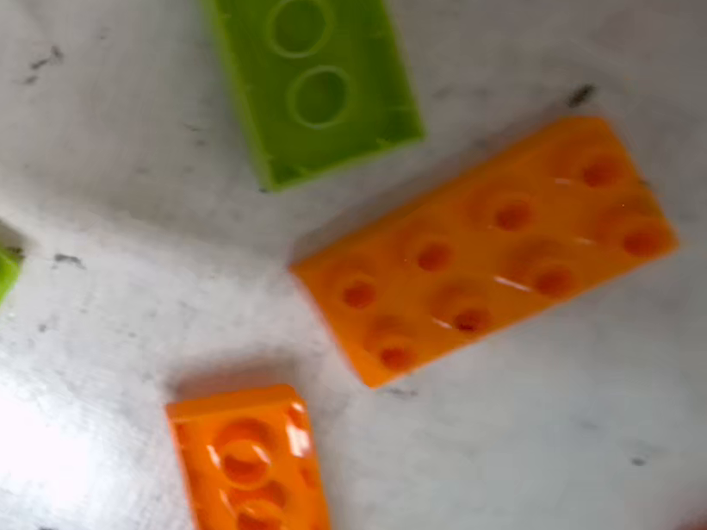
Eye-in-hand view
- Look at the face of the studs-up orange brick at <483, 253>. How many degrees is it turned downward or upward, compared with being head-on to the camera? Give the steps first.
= Normal (right, down, forward): x=0.36, y=0.11, z=-0.93
Result: 6° downward
